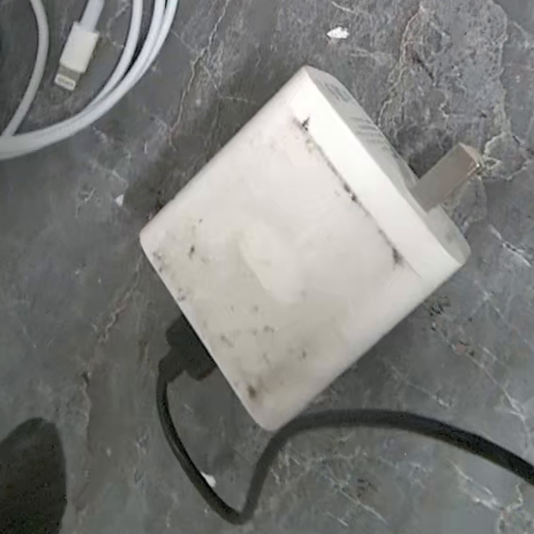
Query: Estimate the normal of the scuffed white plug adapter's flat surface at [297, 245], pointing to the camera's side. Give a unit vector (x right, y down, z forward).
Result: [-0.39, 0.16, -0.90]
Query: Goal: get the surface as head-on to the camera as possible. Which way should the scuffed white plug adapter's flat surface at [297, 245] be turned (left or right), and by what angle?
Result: turn it 21° right
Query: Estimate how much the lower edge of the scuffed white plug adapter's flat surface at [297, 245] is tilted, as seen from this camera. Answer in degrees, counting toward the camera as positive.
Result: -8
